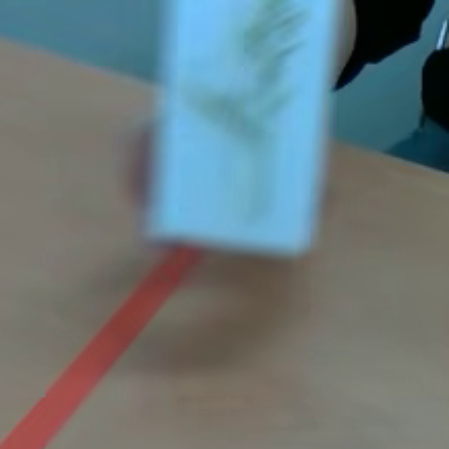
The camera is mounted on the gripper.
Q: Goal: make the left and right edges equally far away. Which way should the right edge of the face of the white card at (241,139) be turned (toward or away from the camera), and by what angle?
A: Turn it 4° toward the camera
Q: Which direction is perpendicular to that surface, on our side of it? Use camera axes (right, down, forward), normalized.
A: x=0.05, y=0.03, z=-1.00
